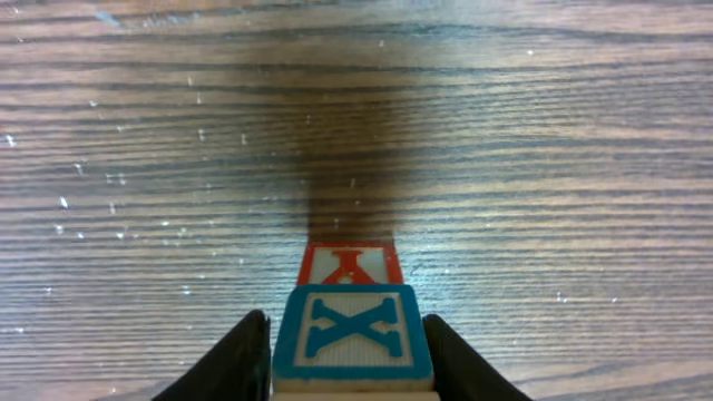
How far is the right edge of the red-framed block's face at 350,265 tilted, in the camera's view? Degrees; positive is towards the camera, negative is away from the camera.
-3
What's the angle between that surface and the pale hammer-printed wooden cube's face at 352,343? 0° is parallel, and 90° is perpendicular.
7 degrees
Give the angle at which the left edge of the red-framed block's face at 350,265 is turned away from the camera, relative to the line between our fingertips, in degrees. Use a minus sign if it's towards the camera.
-2
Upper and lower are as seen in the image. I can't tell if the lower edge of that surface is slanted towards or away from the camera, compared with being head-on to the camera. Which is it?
Towards the camera
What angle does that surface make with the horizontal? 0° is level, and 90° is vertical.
86 degrees
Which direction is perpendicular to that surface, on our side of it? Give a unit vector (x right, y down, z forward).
x=0.03, y=-0.95, z=-0.31
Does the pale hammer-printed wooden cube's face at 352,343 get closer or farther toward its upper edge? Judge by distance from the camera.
Farther
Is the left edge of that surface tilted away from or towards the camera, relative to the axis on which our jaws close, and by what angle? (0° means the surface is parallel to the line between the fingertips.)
1 degree away from the camera
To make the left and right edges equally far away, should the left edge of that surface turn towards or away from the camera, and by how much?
Turn it 1 degree towards the camera
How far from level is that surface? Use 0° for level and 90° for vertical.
87 degrees
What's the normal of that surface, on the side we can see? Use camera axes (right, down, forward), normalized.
x=0.00, y=-0.91, z=-0.42
